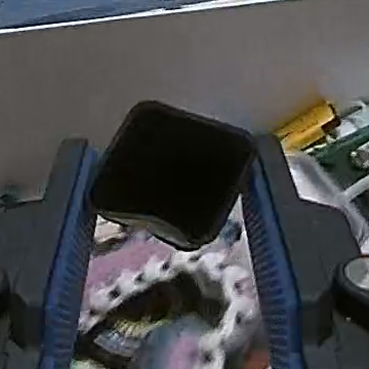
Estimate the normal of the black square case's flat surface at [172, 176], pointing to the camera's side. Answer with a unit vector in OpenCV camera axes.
[-0.04, 0.25, -0.97]
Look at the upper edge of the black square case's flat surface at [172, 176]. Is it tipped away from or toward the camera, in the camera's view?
Toward.
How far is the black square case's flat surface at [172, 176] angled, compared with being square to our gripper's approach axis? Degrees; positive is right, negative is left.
-5
